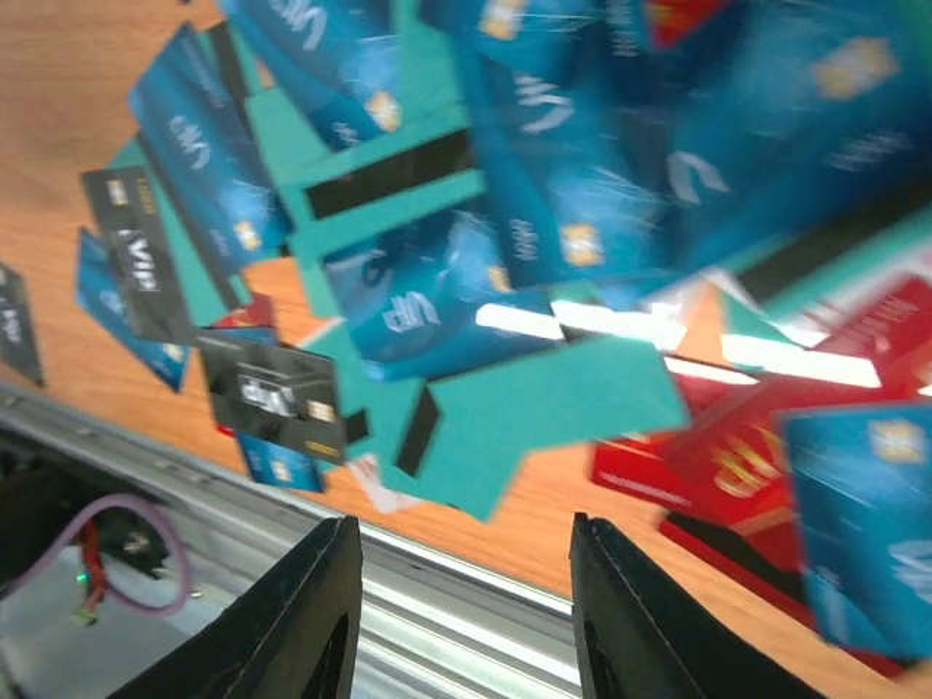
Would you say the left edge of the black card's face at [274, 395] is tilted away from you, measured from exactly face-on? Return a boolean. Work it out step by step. Normal (right, down, forward): (-0.46, 0.37, -0.81)
Result: true
